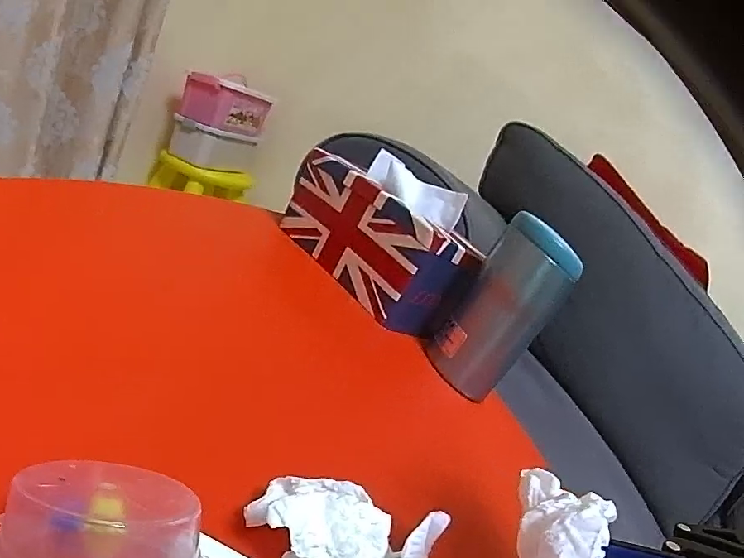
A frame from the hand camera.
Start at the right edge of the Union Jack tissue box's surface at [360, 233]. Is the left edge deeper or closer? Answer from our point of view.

Deeper

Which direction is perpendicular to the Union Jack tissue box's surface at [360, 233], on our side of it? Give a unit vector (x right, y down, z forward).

x=-0.62, y=-0.14, z=-0.77

